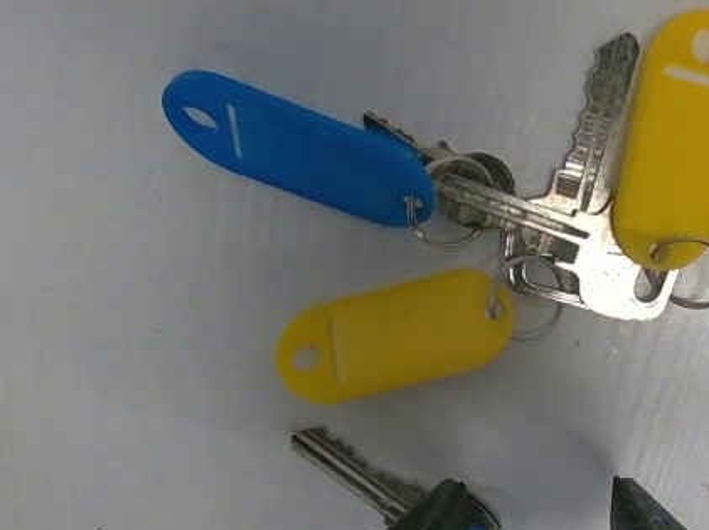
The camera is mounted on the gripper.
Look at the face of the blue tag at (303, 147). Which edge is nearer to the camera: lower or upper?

upper

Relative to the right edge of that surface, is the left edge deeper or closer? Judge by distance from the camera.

deeper

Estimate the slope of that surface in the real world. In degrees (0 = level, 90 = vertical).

39 deg

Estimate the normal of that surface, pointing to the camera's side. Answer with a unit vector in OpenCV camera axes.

[-0.31, 0.69, -0.66]

